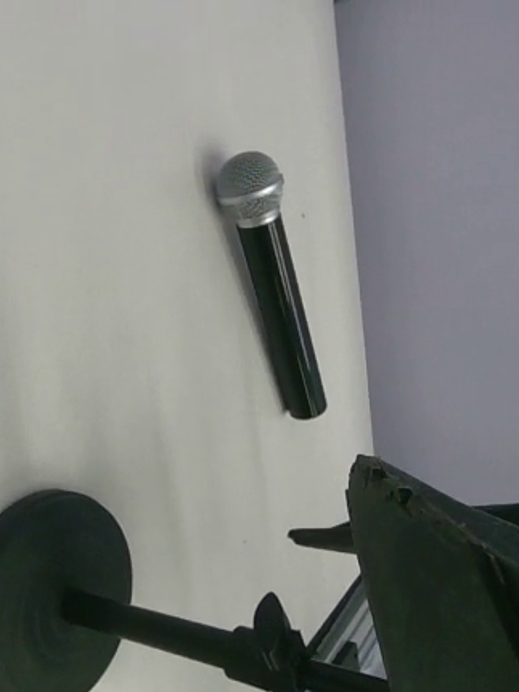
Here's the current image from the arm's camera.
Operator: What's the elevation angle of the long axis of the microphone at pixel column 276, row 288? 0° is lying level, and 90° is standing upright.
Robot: 4 degrees
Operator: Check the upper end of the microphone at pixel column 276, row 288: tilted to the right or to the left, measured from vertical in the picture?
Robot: left
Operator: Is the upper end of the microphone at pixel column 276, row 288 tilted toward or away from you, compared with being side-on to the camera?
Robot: toward
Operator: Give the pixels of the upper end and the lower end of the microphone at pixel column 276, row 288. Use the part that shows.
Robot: column 240, row 153 and column 309, row 418
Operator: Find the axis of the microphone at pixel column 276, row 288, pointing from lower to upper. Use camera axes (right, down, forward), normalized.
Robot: (-0.24, -0.83, -0.50)
